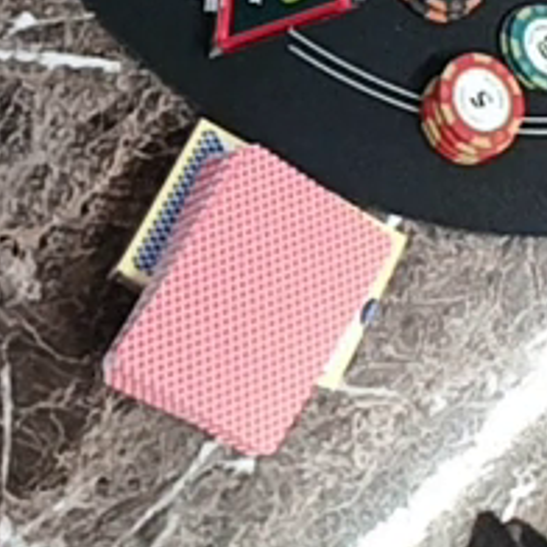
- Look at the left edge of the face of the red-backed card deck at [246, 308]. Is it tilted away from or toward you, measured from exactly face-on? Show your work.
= Normal (right, down, forward): (0.25, -0.09, -0.96)
Result: toward
